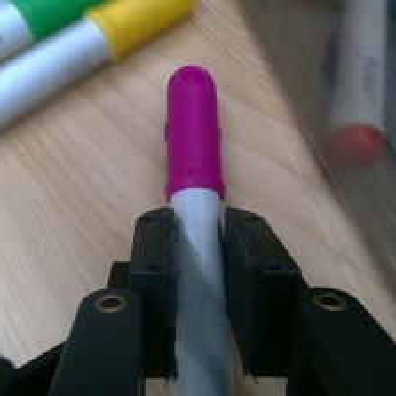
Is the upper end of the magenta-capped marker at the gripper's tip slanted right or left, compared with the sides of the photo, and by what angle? Left by 4°.
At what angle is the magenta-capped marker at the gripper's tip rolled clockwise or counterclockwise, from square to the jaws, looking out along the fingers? Counterclockwise by 3°.
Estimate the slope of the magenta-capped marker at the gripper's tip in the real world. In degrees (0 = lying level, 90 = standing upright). 3°.
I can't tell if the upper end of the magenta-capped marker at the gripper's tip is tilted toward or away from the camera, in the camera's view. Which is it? Away.
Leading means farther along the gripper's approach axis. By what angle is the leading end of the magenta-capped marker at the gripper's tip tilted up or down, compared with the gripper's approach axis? Up by 52°.
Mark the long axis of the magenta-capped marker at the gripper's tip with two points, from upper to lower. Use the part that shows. (187, 66) and (197, 199)
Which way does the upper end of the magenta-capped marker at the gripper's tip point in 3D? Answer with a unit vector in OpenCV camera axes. [-0.07, -0.92, 0.38]
